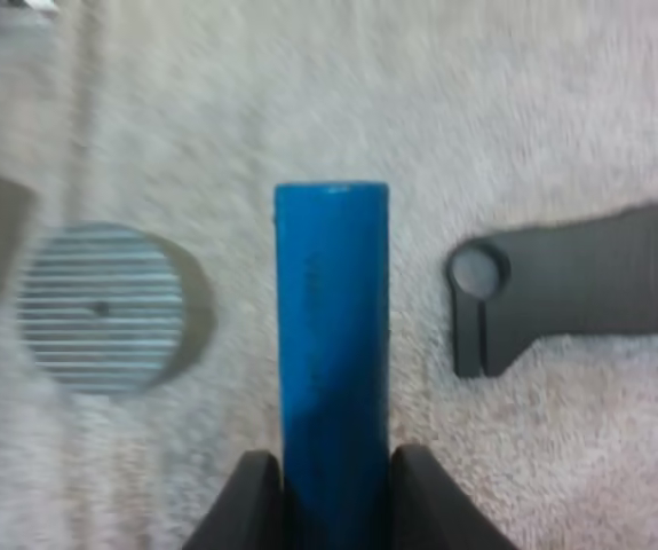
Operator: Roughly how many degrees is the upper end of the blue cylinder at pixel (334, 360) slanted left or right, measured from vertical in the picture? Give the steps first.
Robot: Ends: upper (336, 182); lower (331, 549)
Result: Right by 1 degree
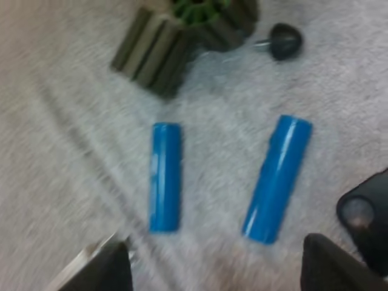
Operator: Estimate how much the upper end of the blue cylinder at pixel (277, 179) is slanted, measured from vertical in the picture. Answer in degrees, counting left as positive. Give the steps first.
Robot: Ends: upper (297, 117); lower (258, 241)
Result: -17
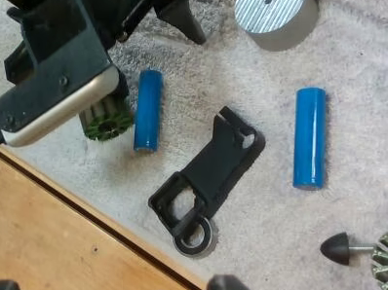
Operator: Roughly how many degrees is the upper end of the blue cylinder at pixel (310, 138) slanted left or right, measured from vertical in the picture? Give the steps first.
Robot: Ends: upper (311, 88); lower (309, 189)
Result: Right by 1 degree
